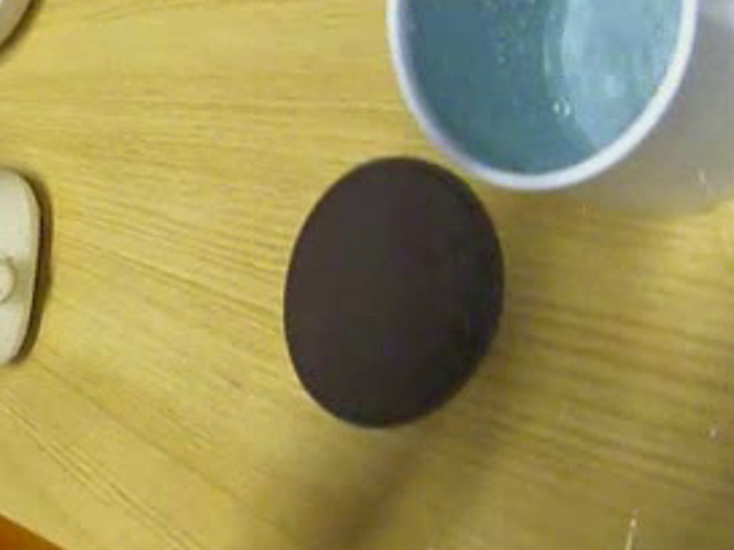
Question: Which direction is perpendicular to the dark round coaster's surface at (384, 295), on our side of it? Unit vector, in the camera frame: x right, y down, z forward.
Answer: (-0.60, -0.05, -0.80)

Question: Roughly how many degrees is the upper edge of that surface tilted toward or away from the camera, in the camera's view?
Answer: 2 degrees away.

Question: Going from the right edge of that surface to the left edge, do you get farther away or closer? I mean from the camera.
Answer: Farther away.

